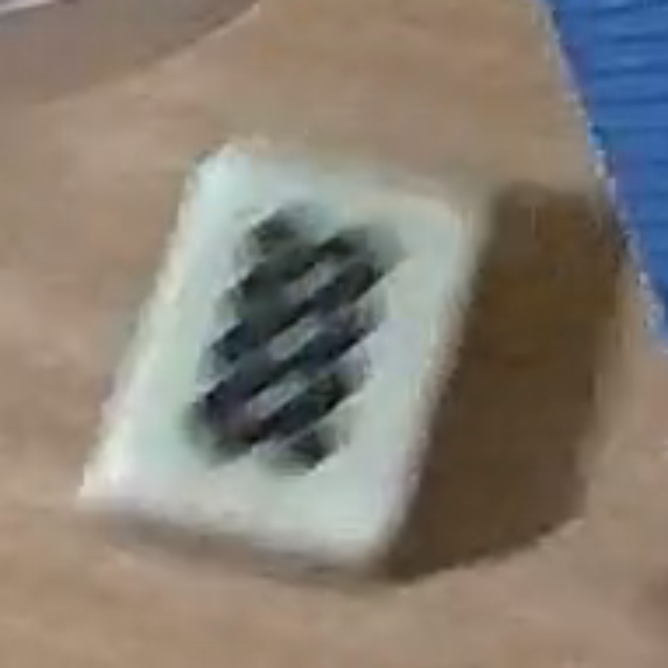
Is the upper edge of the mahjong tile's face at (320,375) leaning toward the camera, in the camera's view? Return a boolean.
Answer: False
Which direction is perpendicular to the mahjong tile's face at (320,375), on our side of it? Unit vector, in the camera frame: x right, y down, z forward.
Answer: [0.01, -0.30, -0.95]
